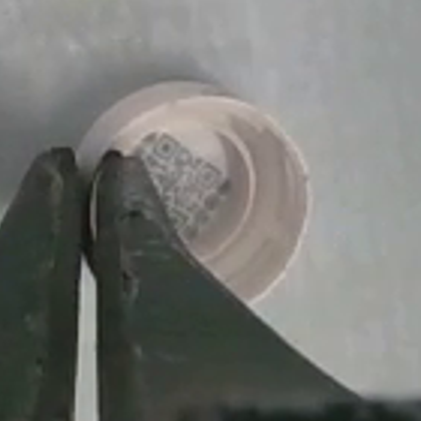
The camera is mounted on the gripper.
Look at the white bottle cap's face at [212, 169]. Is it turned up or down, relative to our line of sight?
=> Down
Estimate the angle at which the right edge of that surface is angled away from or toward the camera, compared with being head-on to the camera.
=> 23° away from the camera
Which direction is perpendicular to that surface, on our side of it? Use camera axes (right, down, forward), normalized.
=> [0.37, 0.40, -0.84]
